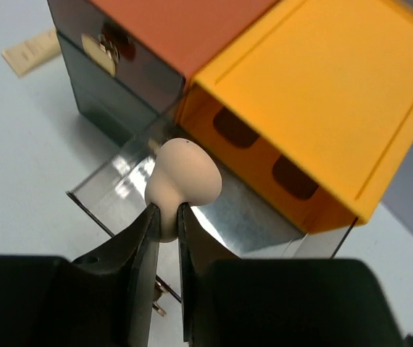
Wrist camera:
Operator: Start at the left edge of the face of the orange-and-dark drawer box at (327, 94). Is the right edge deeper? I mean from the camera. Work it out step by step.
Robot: Normal (right, down, forward): x=0.24, y=-0.35, z=-0.91
Result: Yes
